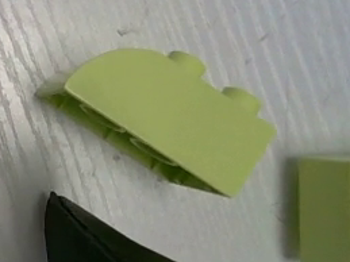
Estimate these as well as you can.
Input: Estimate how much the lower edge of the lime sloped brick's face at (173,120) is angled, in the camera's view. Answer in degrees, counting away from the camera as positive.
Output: -1
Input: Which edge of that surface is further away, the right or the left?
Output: The right edge.
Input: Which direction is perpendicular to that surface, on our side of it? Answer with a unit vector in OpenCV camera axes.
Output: (0.42, 0.00, -0.91)
